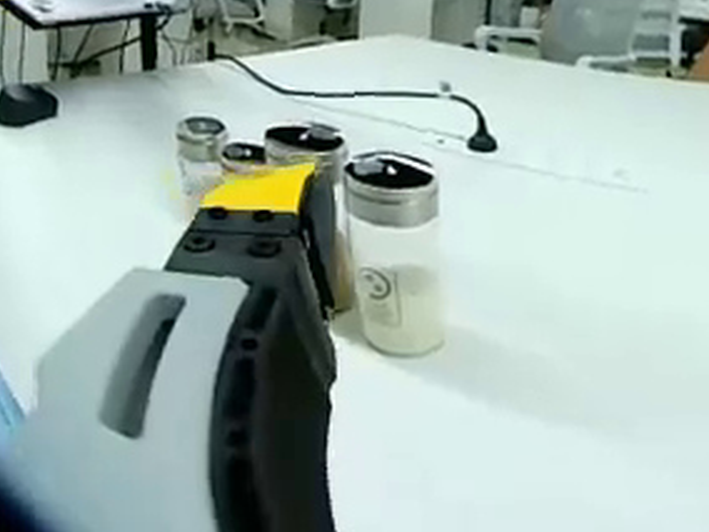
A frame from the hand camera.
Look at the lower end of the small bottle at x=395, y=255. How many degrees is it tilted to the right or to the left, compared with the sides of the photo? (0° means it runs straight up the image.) To the right by 7°.
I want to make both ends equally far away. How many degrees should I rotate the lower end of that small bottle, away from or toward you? Turn it toward me by 33°.
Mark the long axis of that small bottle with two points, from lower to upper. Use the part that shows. x=411, y=355 and x=386, y=153
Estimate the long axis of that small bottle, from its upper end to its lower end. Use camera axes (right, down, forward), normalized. x=0.08, y=0.84, z=0.54
